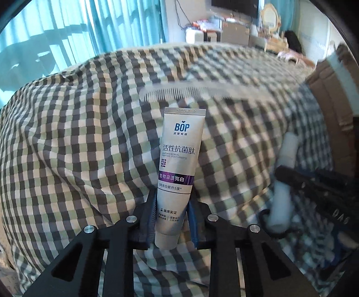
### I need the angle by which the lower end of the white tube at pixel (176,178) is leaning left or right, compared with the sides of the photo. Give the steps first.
Ends: lower (165,249); upper (185,106)
Result: left by 8 degrees

